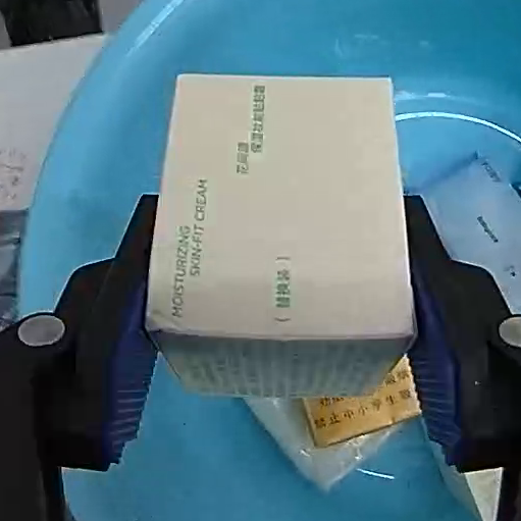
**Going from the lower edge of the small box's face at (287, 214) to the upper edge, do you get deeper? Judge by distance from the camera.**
yep

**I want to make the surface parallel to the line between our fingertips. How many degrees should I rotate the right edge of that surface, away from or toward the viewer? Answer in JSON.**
{"turn": "none", "degrees": 0}

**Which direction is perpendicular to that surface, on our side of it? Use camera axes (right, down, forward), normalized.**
x=-0.01, y=-0.34, z=-0.94

